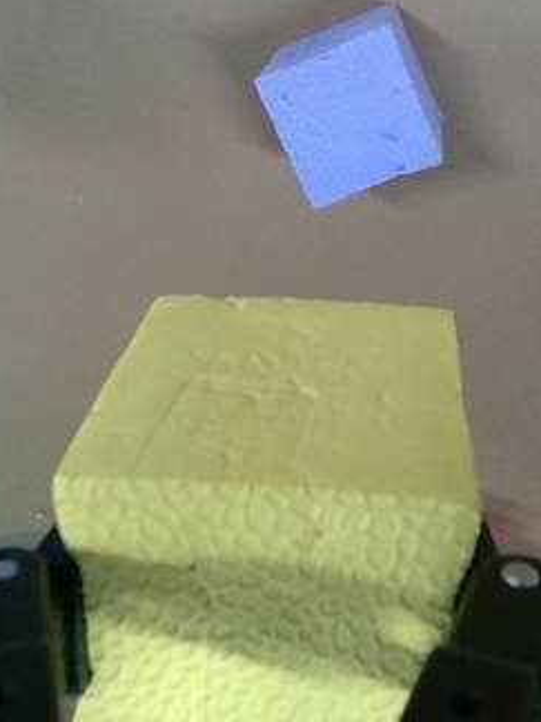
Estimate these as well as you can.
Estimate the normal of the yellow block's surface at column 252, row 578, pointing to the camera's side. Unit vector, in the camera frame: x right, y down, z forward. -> (-0.14, 0.47, -0.87)
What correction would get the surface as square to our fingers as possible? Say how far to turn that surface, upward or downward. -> Turn it 13 degrees up.
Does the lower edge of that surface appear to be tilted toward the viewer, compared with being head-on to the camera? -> No.
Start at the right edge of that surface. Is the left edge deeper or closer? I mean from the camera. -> Deeper.
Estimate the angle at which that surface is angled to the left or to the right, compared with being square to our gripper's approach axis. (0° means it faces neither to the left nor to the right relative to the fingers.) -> 4 degrees left.
